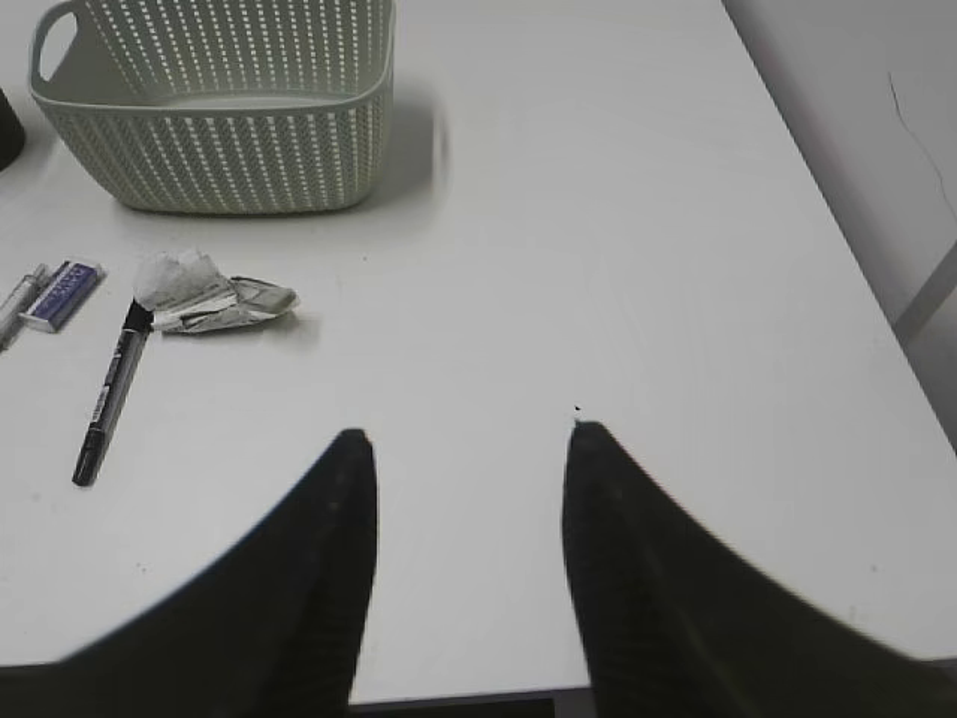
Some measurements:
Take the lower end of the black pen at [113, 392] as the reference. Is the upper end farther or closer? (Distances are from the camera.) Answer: farther
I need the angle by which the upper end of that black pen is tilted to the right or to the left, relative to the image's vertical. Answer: 20 deg right
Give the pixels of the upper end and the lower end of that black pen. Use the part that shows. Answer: [145, 304] and [80, 486]
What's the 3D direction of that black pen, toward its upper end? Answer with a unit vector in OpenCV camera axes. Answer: [0.00, -0.82, 0.57]
